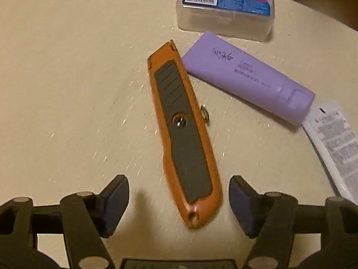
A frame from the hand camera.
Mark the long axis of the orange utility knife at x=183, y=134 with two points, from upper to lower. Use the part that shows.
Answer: x=161, y=42 and x=205, y=225
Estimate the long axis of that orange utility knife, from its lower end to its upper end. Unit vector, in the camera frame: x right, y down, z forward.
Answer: (-0.21, -0.90, 0.39)
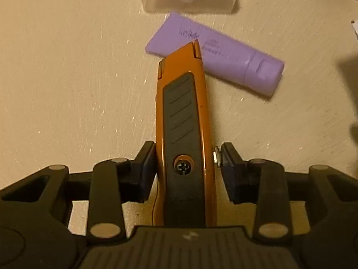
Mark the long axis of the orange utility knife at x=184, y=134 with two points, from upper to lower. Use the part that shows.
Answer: x=180, y=41 and x=188, y=228
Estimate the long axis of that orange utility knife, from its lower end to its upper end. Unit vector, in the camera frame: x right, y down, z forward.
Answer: (-0.04, -0.96, 0.29)
